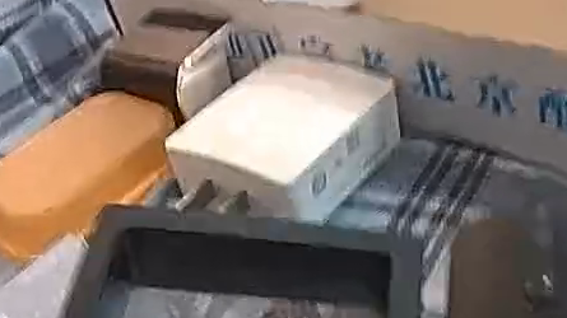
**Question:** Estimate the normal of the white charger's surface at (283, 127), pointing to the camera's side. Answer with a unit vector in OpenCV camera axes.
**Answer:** [-0.21, -0.77, -0.60]

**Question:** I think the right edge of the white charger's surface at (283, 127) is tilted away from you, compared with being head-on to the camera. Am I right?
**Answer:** No

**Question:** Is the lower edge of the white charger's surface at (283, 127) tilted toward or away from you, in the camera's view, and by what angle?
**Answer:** Toward by 54°

